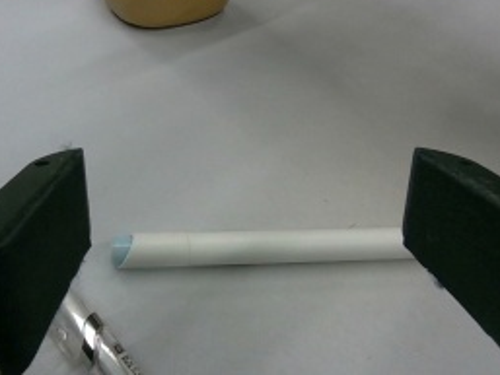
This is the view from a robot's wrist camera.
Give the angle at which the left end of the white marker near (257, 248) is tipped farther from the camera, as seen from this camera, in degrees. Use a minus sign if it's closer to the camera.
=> -17
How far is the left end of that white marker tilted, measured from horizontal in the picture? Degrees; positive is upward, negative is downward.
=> -2
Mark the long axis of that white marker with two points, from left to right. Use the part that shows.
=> (113, 253) and (409, 242)
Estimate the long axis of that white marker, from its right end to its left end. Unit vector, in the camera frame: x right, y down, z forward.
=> x=-0.97, y=0.02, z=-0.26
